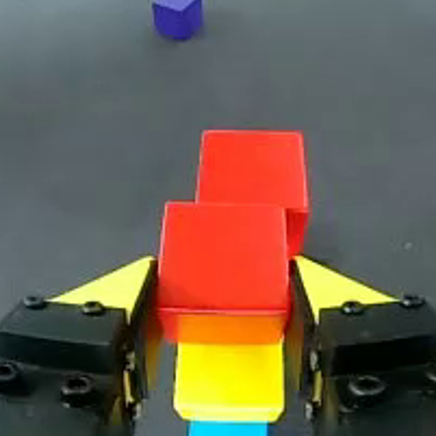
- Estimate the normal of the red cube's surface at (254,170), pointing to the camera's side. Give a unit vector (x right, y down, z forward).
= [-0.04, -0.43, -0.90]
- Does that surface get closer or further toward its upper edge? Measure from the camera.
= Further.
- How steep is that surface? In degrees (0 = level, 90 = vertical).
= 6°.
